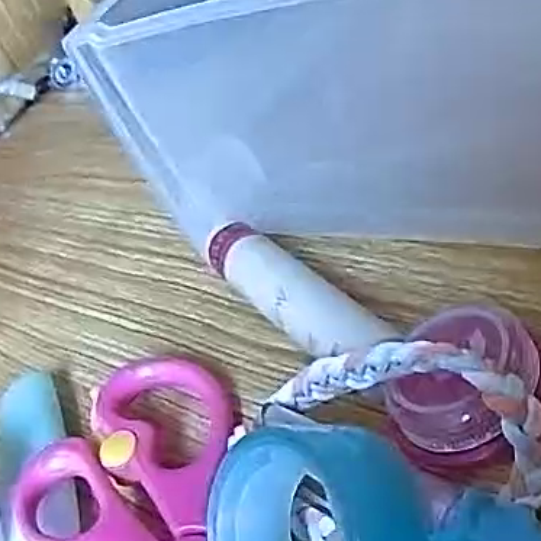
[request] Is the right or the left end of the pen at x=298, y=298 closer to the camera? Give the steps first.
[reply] Ends: left x=210, y=238; right x=387, y=358
Axis, right to left (right, down, forward): [-0.49, -0.31, 0.82]
Result: the right end
